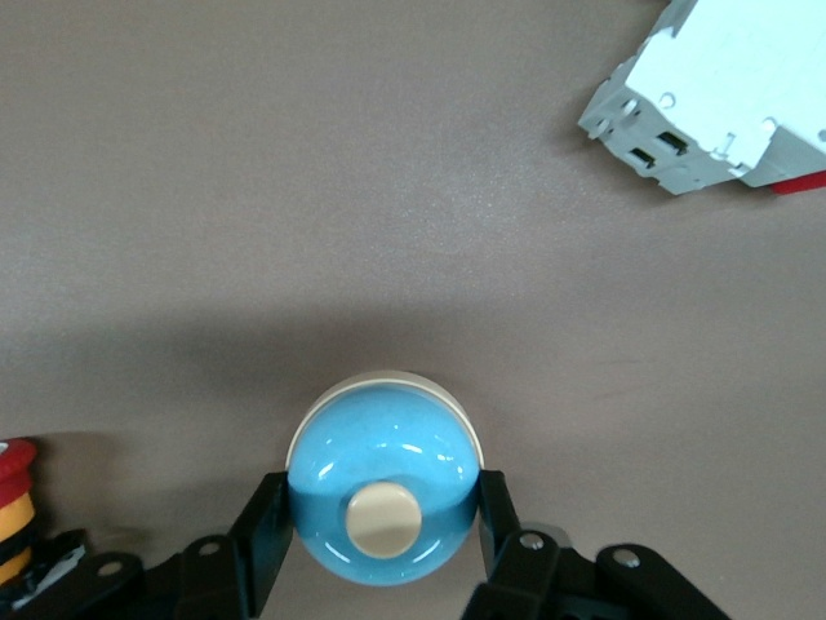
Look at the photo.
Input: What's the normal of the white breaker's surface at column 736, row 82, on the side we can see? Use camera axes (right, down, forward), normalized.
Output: [0.04, 0.06, -1.00]
